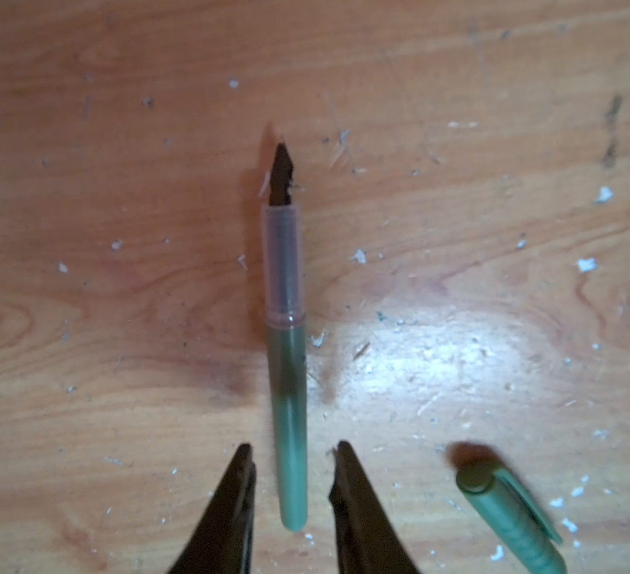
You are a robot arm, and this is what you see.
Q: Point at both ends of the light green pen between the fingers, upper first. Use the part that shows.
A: 277,143 and 295,531
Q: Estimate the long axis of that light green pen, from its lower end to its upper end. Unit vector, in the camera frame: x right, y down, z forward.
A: [-0.02, -0.94, -0.34]
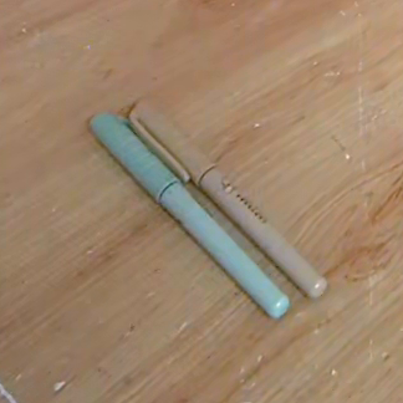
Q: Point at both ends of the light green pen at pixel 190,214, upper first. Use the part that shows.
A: 95,115 and 285,312
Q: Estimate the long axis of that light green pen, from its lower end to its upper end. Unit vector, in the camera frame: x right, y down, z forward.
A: [-0.63, -0.61, 0.47]
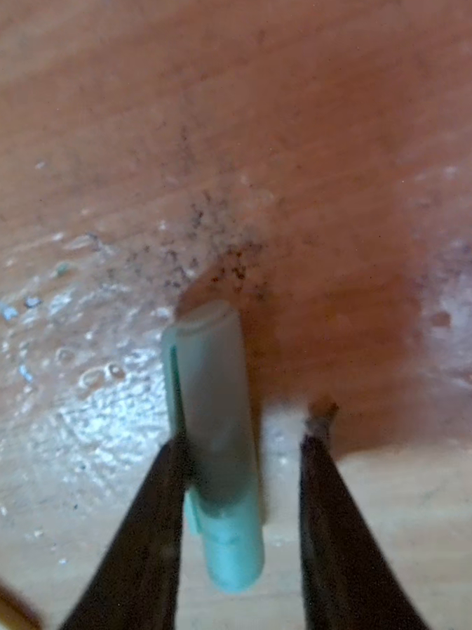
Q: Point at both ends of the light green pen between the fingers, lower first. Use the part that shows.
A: 241,590 and 191,305
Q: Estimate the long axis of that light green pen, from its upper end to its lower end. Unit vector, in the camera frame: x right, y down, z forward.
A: [0.16, 0.90, 0.42]
